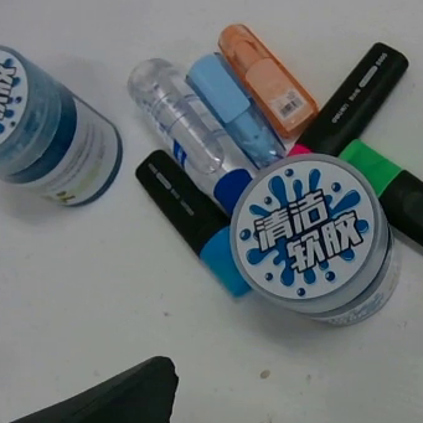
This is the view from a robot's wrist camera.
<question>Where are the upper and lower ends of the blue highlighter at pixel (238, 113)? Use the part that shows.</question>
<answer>(197, 60) and (276, 162)</answer>
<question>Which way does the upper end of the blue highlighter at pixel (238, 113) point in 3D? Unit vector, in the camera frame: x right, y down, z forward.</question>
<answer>(-0.51, -0.73, 0.45)</answer>
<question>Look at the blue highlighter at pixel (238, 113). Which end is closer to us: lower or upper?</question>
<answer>lower</answer>
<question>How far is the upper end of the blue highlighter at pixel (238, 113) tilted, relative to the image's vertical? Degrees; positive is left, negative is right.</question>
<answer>38</answer>
